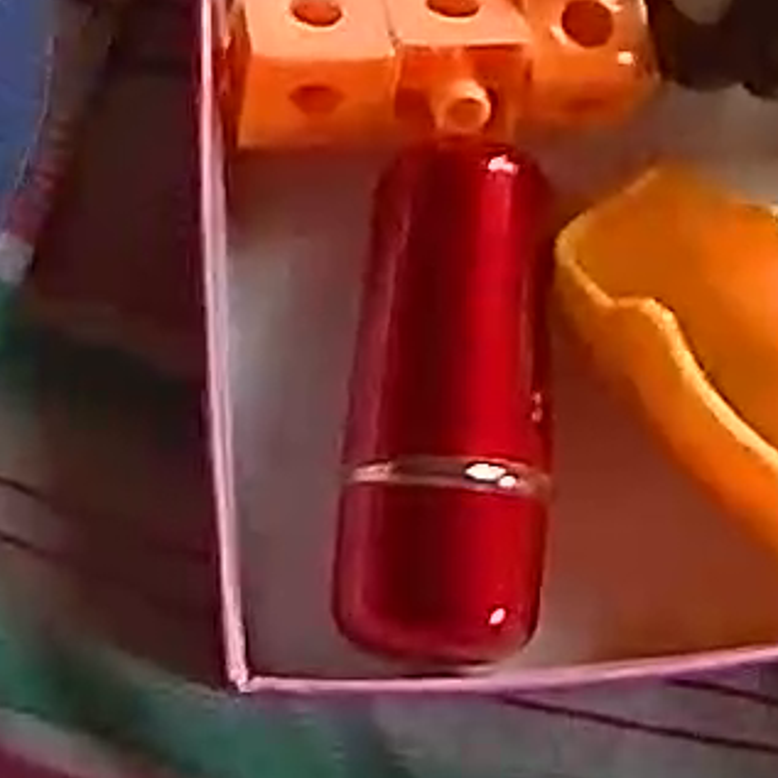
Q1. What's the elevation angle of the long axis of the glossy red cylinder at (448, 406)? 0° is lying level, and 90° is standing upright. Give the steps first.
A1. Ends: upper (459, 143); lower (436, 665)
Axis, lower to upper (right, down, forward): (0.06, -0.96, 0.26)
Up: (0.08, -0.22, -0.97)
Result: 2°

